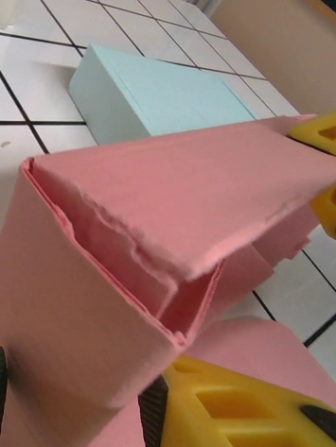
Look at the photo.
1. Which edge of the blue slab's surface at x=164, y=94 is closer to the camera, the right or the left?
the left edge
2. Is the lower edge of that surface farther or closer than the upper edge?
closer
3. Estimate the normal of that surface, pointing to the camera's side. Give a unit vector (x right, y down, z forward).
(0.60, -0.56, -0.58)
